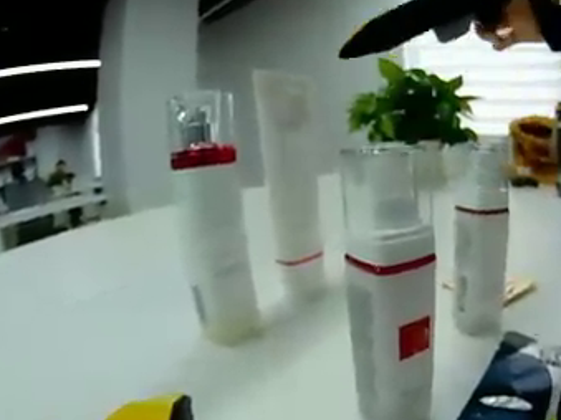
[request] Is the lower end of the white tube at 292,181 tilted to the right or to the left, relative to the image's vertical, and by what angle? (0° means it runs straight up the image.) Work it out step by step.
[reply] Ends: lower 305,296; upper 285,66
Result: right by 5 degrees
